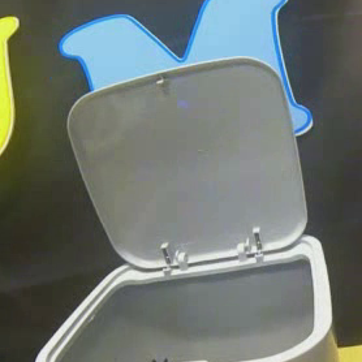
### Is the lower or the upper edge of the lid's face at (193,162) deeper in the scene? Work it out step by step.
Normal (right, down, forward): x=-0.18, y=0.31, z=-0.93
Result: The lower edge

